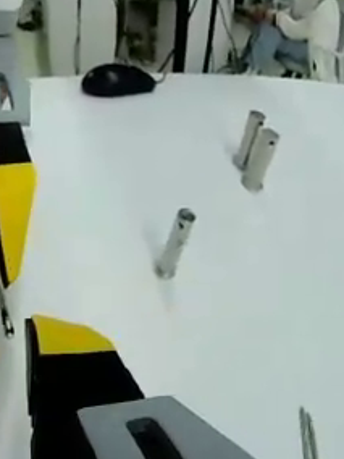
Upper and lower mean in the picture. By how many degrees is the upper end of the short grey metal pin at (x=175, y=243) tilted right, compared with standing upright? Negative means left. 0
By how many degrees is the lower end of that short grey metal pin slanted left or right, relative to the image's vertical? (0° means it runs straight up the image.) 22° left
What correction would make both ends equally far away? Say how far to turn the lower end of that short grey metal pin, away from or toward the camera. turn it 48° toward the camera
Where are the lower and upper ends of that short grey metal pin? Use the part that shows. (x=161, y=277) and (x=188, y=209)
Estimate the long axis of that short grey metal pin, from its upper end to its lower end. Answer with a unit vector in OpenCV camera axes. [-0.23, 0.66, 0.71]
